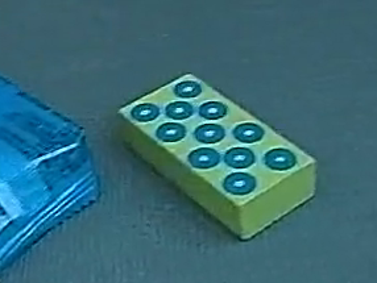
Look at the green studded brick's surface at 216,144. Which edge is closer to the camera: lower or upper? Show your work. Normal (right, down, forward): [-0.08, -0.76, -0.64]
Result: lower
